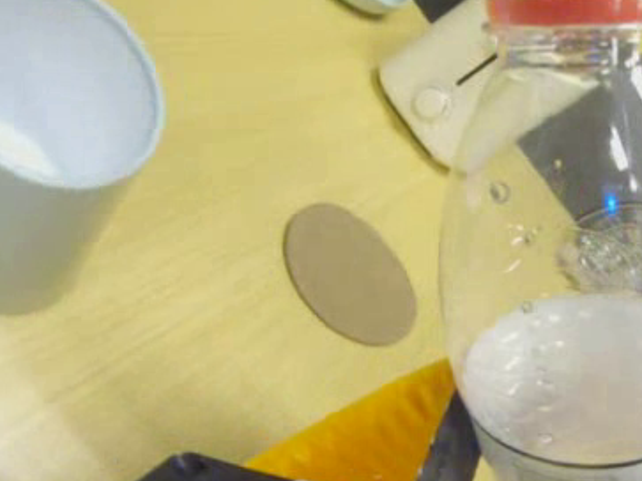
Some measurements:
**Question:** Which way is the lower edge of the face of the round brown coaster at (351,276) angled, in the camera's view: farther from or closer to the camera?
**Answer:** Closer to the camera.

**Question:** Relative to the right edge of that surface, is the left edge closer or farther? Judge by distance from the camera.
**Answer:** Closer.

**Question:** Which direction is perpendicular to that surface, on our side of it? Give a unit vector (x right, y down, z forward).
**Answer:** x=0.57, y=-0.48, z=-0.67

